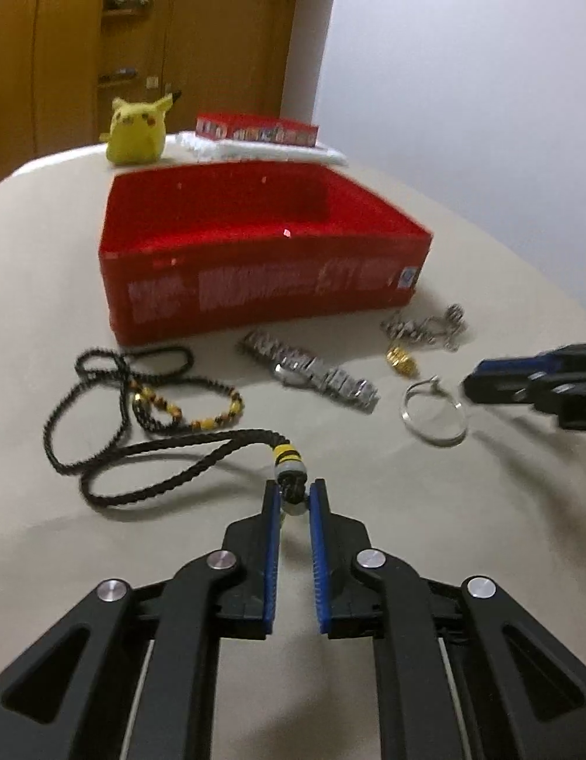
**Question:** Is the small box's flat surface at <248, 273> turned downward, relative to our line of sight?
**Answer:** yep

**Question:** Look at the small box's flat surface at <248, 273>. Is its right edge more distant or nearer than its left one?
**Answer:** more distant

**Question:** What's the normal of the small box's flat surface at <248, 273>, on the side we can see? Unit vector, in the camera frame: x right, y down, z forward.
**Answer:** [0.37, 0.68, -0.63]

